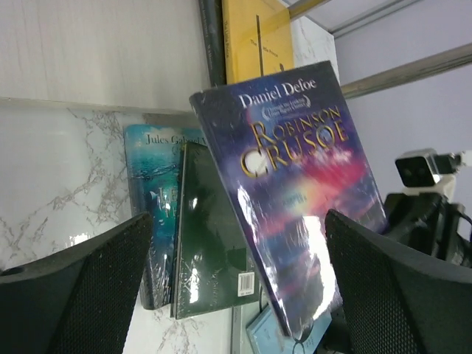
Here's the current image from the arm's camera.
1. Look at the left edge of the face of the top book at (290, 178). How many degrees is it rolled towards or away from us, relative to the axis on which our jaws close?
towards by 23 degrees
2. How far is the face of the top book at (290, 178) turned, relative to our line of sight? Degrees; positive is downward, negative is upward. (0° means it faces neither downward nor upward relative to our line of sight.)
-7
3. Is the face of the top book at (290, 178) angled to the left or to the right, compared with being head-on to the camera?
right
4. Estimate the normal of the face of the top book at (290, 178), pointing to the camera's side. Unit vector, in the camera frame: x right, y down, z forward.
x=0.37, y=-0.11, z=-0.92
